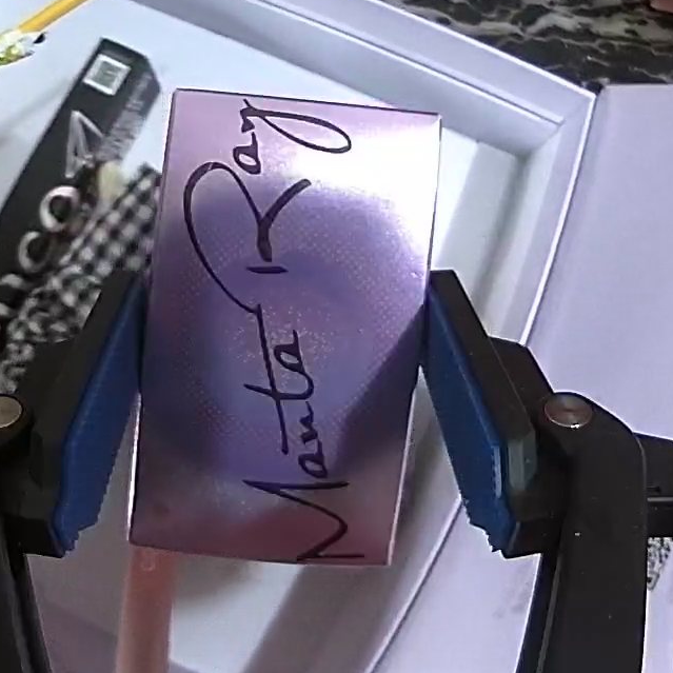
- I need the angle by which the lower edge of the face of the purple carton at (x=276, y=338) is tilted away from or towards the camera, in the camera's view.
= 8 degrees away from the camera
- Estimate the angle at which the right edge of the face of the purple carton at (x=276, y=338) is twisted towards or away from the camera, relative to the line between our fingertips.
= 1 degree towards the camera
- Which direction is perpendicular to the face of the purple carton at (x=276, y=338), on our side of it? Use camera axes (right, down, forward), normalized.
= [0.06, 0.13, -0.99]
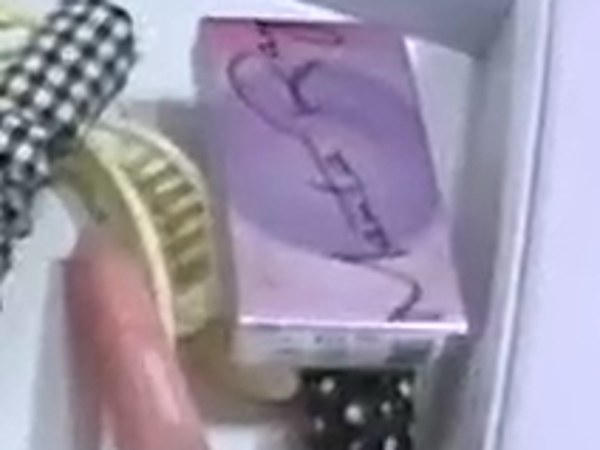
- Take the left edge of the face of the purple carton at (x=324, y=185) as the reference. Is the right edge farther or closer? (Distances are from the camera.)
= Farther
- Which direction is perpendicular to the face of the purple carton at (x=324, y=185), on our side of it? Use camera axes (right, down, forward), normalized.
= [0.18, -0.60, -0.78]
